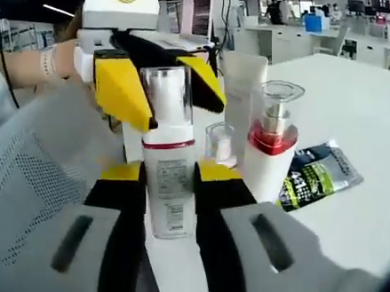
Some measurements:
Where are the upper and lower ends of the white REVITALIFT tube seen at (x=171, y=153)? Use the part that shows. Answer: (x=171, y=67) and (x=170, y=238)
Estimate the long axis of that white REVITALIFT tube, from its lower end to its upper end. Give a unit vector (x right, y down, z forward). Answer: (0.02, -0.96, -0.29)
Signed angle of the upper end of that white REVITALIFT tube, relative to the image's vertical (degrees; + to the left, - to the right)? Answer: 0
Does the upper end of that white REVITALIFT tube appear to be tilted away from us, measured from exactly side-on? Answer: no
